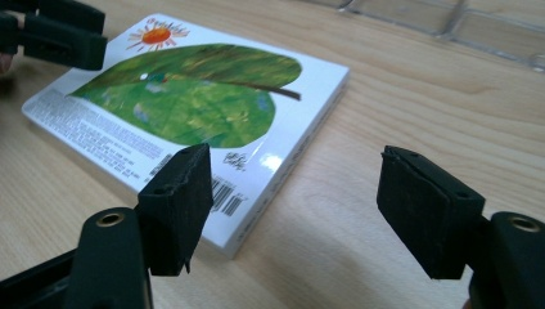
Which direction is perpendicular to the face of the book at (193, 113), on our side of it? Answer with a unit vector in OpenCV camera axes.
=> (-0.11, -0.57, -0.81)
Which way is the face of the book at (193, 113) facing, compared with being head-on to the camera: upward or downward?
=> Upward
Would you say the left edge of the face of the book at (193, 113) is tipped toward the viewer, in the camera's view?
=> No
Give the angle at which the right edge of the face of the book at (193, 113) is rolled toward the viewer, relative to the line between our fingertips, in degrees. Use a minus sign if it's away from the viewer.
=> 7
